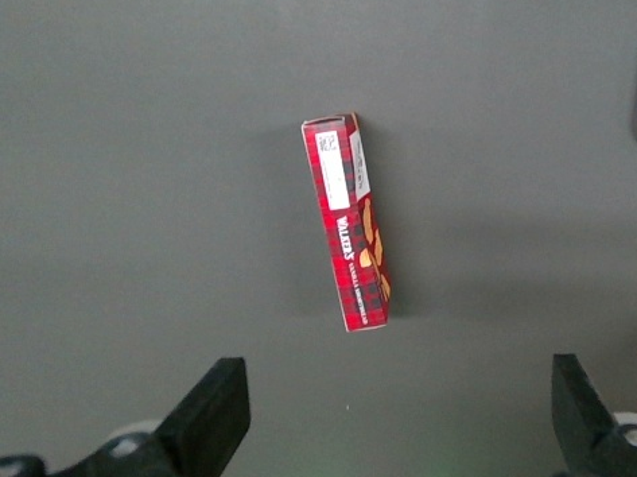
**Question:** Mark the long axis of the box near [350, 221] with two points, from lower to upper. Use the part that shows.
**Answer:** [374, 327] and [327, 116]

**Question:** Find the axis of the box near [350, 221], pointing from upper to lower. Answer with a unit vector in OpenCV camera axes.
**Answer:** x=0.23, y=0.91, z=0.34

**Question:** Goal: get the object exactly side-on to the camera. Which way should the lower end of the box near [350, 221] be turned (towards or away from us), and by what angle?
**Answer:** turn it towards us by 20 degrees

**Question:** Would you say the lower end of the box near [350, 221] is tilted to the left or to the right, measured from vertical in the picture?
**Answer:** to the right

